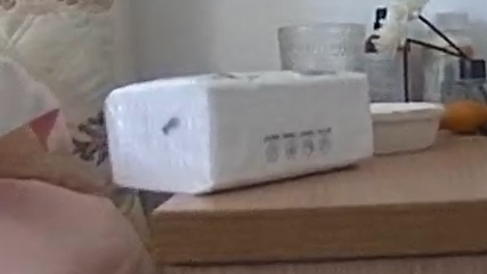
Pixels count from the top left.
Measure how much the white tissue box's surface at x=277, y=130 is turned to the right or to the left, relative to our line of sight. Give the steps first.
Normal (right, down, forward): [0.70, -0.02, -0.72]
Result: 47 deg to the right
